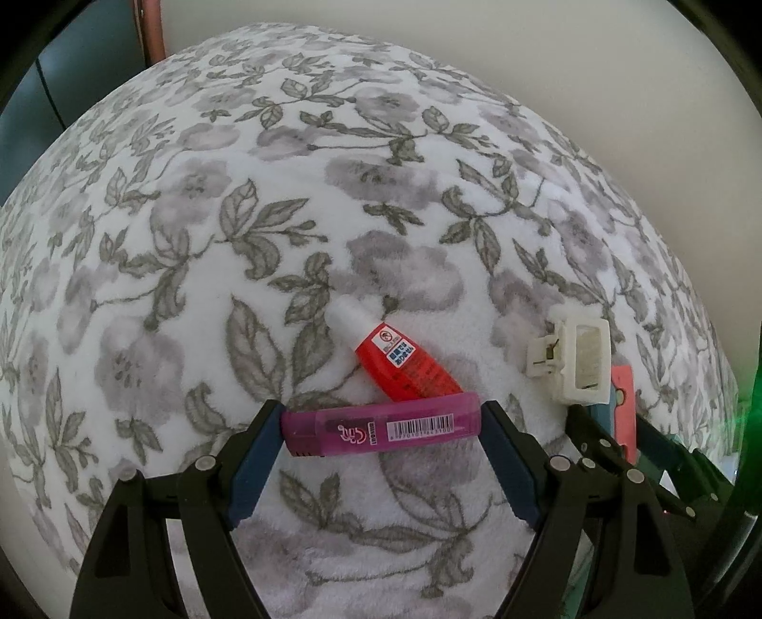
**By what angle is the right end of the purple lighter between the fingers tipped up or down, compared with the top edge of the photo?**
7 deg up

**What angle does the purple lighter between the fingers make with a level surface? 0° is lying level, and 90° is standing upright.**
8 deg

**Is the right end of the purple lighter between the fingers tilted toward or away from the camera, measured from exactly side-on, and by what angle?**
0 deg

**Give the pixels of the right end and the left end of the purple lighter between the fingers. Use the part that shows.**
(481, 411) and (281, 437)

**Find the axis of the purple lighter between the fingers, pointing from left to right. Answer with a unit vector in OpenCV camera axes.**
(0.99, -0.12, 0.05)

